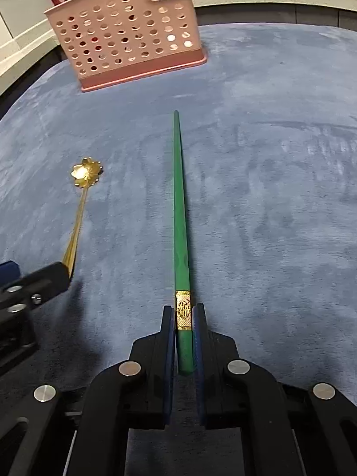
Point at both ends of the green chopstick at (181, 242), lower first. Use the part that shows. (186, 374) and (175, 110)
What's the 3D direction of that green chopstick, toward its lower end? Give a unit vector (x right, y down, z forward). [0.02, 0.75, -0.67]
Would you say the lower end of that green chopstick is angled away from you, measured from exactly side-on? no
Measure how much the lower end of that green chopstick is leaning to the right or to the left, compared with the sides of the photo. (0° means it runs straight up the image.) 2 degrees right
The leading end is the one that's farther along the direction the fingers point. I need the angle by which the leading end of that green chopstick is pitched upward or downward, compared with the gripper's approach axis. 35 degrees up
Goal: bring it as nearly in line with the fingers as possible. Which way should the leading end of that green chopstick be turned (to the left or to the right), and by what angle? turn it 3 degrees right
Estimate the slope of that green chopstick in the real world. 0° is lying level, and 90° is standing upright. 10 degrees
